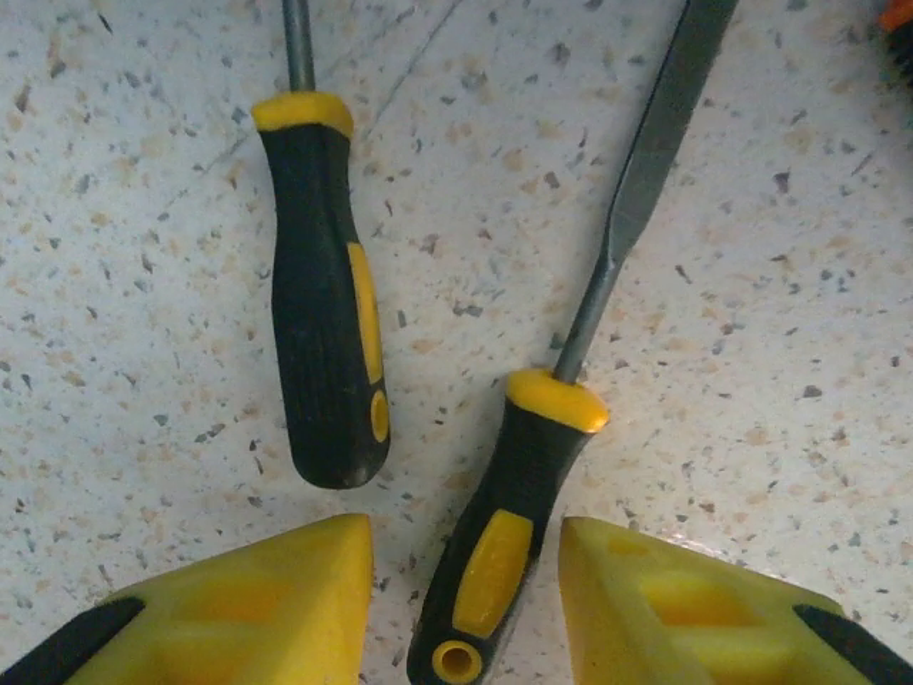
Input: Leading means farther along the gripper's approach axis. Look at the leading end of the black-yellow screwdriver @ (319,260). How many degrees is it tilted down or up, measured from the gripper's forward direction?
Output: up by 67°
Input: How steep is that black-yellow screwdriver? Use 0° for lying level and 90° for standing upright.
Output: 6°
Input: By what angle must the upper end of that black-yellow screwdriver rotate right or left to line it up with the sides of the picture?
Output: turn it right by 7°
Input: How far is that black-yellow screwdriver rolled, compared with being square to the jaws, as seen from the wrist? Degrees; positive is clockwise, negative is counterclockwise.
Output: -7
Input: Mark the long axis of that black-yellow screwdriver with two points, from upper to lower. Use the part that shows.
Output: (287,0) and (349,488)
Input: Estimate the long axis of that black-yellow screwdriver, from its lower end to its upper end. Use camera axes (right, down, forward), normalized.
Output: x=-0.11, y=-0.99, z=-0.07
